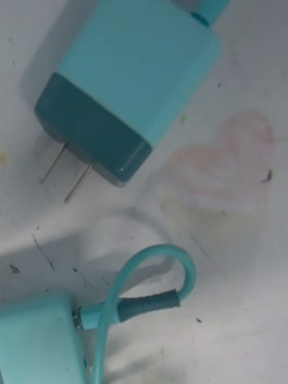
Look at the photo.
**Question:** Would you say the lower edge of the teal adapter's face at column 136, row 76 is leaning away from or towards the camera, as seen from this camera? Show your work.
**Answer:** Normal (right, down, forward): (0.13, -0.11, -0.99)
Result: Towards the camera.

